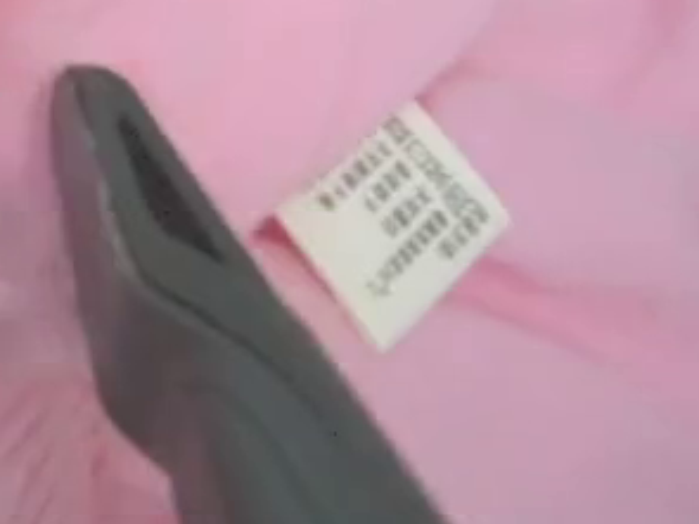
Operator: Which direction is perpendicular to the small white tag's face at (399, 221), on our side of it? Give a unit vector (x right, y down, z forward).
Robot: (0.69, -0.20, -0.69)
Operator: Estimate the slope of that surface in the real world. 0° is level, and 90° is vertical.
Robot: 7°
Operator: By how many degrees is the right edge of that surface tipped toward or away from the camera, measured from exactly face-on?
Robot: 47° away from the camera
